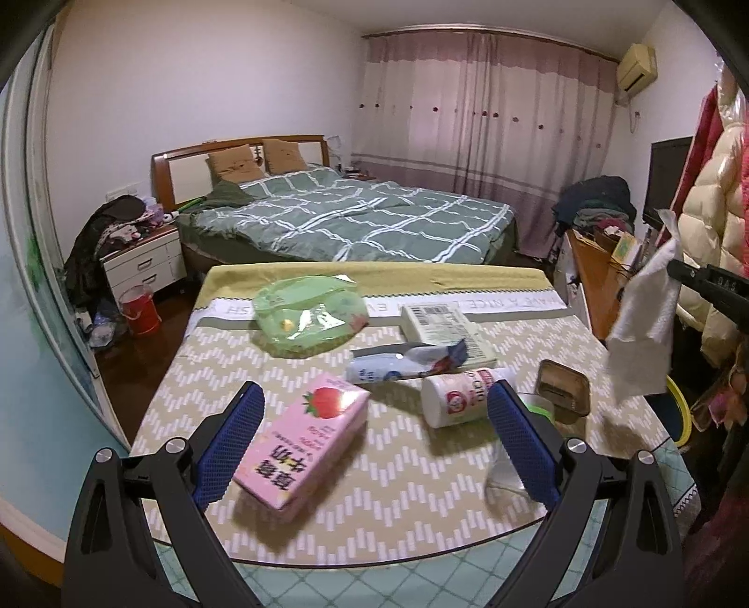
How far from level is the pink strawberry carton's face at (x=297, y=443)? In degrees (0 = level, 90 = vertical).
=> 1 degree
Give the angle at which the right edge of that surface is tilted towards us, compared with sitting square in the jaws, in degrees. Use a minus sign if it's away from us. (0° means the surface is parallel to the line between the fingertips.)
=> -2
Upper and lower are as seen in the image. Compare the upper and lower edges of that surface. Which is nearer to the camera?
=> lower
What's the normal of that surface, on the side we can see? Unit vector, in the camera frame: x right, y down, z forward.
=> (0.06, -0.83, -0.55)
